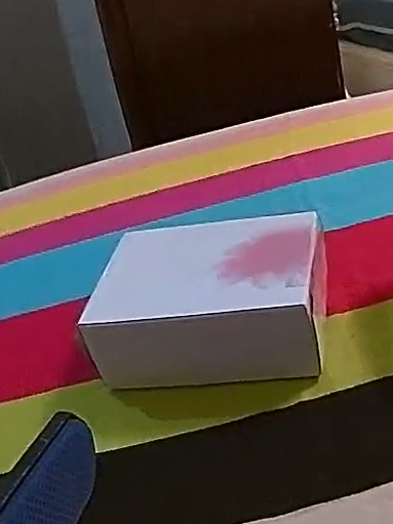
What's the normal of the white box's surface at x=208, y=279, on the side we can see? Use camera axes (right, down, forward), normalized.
x=-0.26, y=-0.82, z=-0.52
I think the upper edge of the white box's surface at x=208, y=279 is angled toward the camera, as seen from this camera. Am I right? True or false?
False.
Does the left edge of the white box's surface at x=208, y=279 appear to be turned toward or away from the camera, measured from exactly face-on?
Away.
